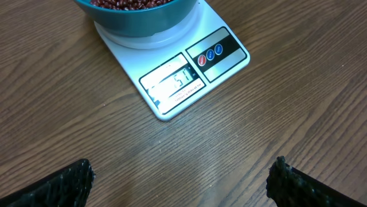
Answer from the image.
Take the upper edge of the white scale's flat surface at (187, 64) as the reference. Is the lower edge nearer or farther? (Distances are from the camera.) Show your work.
Normal (right, down, forward): [0.07, -0.21, -0.97]
Result: Nearer.
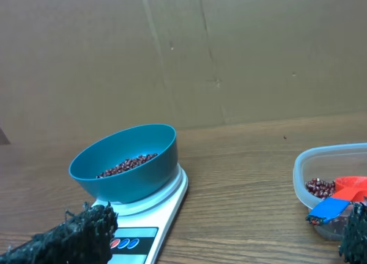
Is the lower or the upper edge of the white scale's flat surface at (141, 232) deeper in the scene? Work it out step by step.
Normal (right, down, forward): [-0.27, -0.84, -0.48]
Result: The upper edge.
